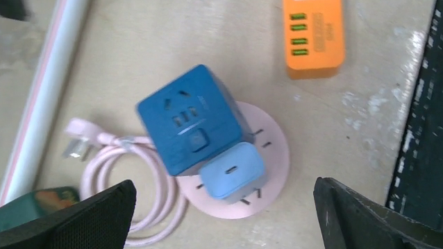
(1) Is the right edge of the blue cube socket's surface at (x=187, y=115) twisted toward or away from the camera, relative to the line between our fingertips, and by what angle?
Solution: Toward by 10°.
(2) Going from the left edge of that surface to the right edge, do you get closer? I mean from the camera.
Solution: Yes.
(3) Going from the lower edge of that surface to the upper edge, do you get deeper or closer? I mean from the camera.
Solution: Deeper.
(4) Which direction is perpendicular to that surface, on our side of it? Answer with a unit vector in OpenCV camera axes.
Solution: [-0.23, -0.13, -0.96]
